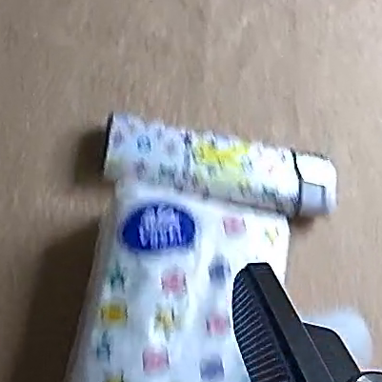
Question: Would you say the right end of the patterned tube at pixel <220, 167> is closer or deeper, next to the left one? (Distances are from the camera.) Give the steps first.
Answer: Ends: right <337, 196>; left <104, 137>
Axis, left to right (right, down, forward): x=0.95, y=0.24, z=0.19
Result: deeper

